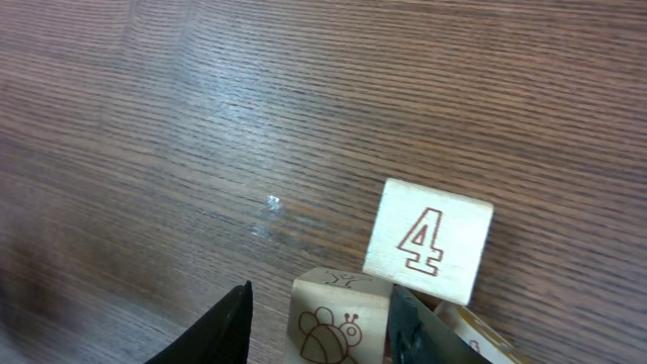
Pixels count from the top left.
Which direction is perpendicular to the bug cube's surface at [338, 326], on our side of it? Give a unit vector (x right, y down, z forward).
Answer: (-0.25, -0.07, -0.97)
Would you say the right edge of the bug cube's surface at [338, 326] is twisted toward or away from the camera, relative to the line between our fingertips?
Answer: Toward
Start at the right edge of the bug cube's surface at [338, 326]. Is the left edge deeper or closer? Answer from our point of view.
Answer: Deeper
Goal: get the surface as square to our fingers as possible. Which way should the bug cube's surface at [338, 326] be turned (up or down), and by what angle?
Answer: Turn it down by 29°
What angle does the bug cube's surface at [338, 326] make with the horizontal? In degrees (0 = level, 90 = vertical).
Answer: 1°
